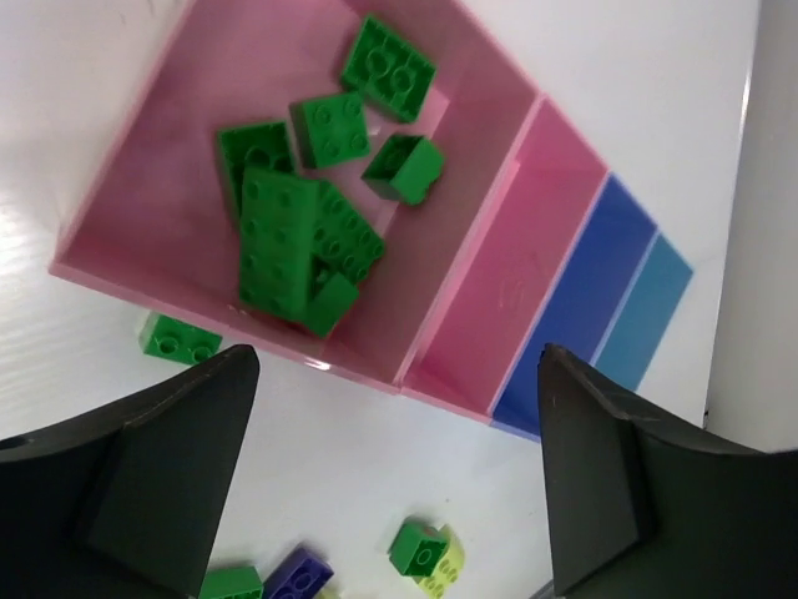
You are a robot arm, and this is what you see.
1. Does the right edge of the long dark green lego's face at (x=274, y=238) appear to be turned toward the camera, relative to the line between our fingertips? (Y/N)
Y
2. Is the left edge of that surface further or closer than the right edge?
further
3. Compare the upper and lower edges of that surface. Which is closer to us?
upper
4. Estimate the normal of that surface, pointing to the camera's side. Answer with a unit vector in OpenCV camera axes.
x=-0.26, y=0.29, z=-0.92
